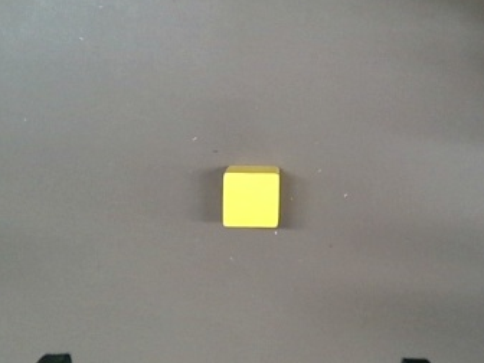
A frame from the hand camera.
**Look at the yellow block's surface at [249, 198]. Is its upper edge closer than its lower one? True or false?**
True

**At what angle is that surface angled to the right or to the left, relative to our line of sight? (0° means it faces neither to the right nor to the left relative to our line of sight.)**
3° left

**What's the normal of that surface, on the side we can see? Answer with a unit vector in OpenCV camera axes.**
x=-0.07, y=0.18, z=-0.98

